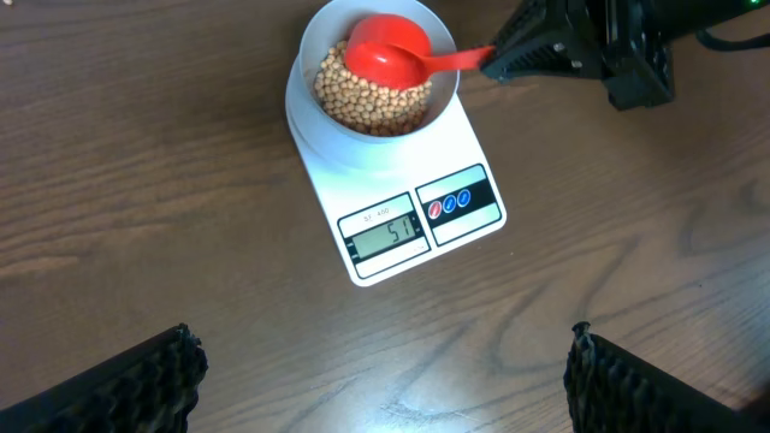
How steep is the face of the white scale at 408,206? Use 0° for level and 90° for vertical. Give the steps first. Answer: Normal (right, down, forward): x=0.18, y=-0.04, z=-0.98
Up: x=0.14, y=-0.15, z=-0.98
Result: 6°
